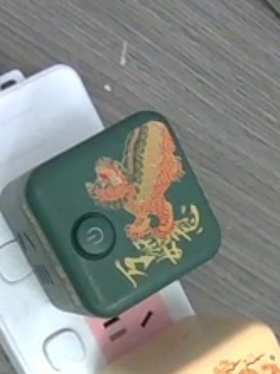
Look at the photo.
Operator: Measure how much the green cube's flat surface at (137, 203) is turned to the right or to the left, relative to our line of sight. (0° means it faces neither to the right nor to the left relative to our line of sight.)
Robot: 20 degrees right
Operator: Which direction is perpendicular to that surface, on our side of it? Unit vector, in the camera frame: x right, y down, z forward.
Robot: x=0.35, y=-0.10, z=-0.93
